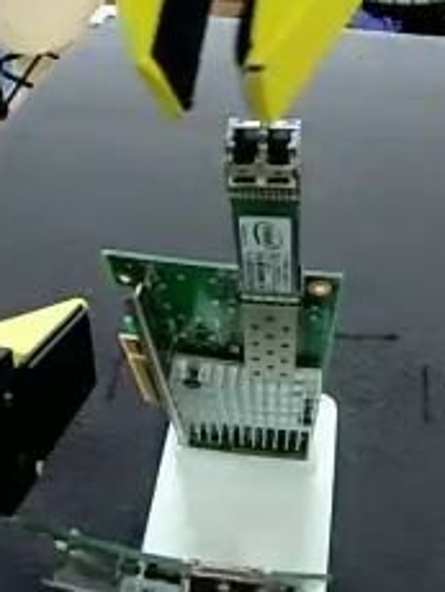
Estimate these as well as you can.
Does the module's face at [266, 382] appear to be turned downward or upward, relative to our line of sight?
downward
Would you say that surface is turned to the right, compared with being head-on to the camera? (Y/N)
N
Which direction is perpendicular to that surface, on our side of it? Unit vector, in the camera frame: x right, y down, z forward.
x=-0.14, y=0.80, z=-0.59
